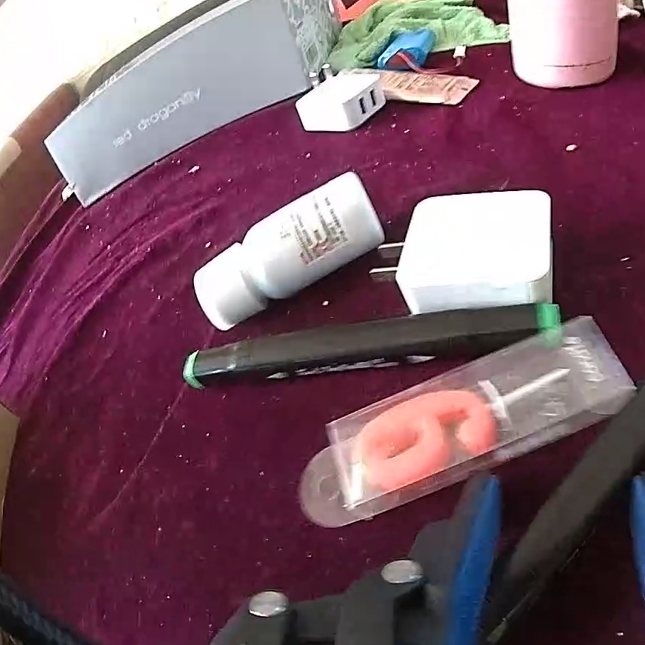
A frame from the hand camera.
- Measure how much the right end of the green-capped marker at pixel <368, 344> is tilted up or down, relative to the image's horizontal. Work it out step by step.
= Ends: right <560, 321>; left <182, 373>
Result: up by 8°
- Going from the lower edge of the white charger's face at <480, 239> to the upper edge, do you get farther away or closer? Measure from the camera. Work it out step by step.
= Normal (right, down, forward): (-0.45, -0.54, -0.71)
Result: farther away
